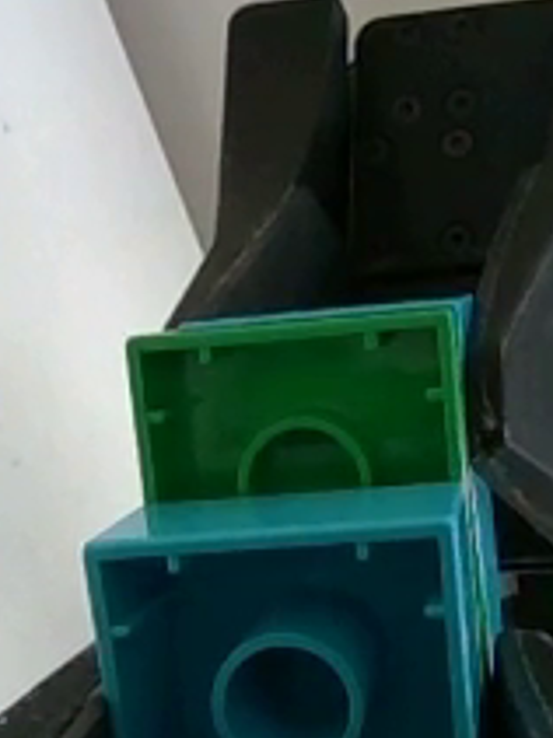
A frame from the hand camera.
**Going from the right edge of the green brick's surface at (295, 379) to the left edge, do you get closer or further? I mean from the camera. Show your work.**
Normal (right, down, forward): (-0.16, 0.16, -0.97)
Result: Further.

